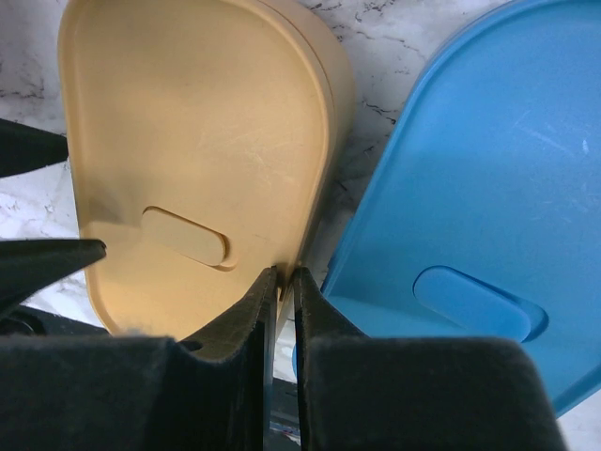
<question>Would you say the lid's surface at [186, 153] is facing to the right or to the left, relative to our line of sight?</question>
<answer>left</answer>
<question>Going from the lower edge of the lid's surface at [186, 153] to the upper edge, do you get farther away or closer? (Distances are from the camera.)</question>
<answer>closer</answer>
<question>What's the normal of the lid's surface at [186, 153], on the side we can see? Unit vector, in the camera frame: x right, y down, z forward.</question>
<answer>[-0.33, 0.47, -0.82]</answer>
